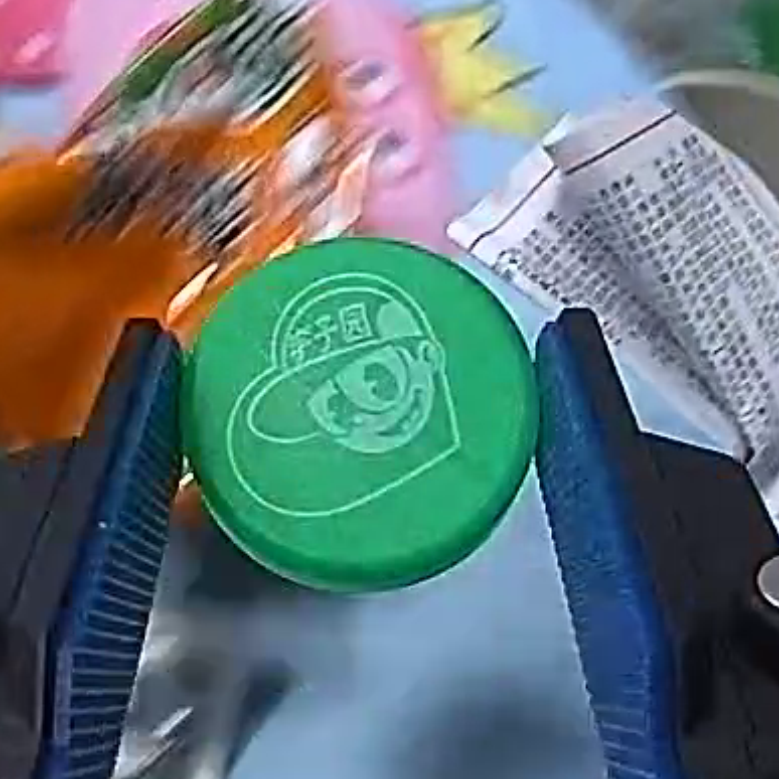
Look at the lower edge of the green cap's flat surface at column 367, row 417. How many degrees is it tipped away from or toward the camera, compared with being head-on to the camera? toward the camera by 12 deg
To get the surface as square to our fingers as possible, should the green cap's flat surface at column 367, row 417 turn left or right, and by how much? turn it right by 4 deg
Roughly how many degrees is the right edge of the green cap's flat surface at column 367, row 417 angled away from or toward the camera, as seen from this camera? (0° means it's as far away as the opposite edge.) toward the camera by 2 deg
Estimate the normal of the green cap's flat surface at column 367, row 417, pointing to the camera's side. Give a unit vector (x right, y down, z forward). x=-0.02, y=-0.23, z=-0.97
